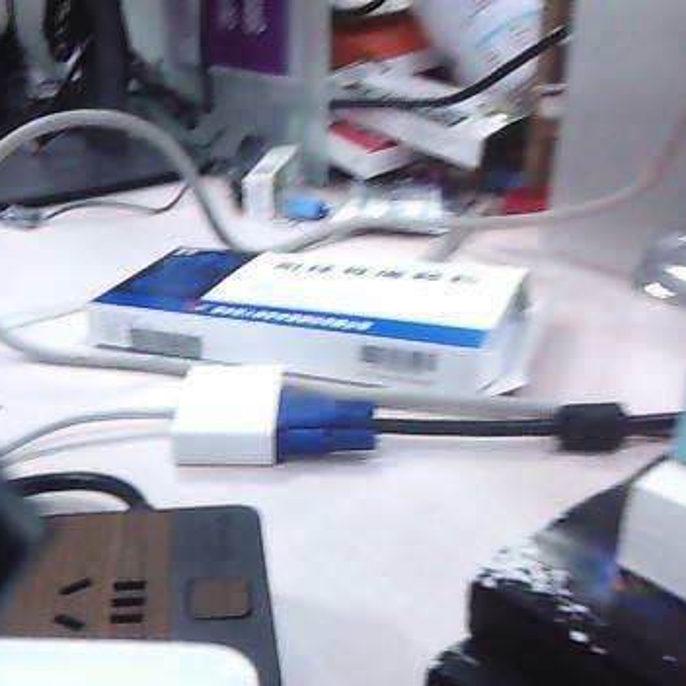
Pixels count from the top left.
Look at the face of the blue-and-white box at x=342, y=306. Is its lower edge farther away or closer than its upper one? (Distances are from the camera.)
Closer

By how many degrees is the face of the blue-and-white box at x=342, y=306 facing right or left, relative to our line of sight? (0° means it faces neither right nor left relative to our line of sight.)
0°

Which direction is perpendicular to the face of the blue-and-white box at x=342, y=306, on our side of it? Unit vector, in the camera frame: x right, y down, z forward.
x=0.00, y=-0.91, z=-0.41

